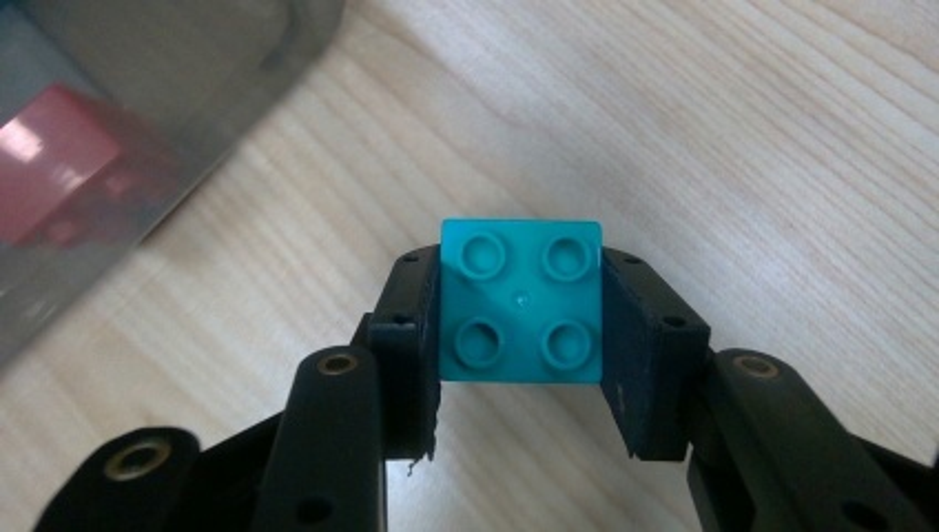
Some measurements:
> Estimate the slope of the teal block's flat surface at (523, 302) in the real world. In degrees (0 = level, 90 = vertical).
2 degrees
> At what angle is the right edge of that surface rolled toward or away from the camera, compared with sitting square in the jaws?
Toward the camera by 3 degrees
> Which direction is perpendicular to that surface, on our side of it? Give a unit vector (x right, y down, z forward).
(-0.04, -0.07, -1.00)
